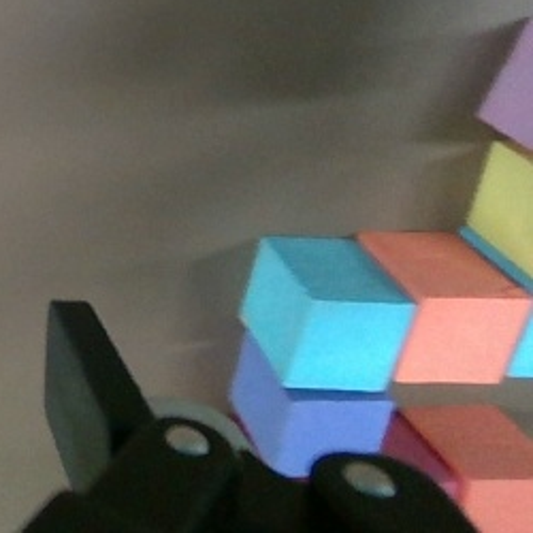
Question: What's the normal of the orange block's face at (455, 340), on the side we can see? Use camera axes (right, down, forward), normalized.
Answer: (0.39, 0.57, -0.73)

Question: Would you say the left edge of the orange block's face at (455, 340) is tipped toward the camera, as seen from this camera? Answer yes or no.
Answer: Yes

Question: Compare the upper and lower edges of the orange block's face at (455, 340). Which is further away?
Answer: The lower edge

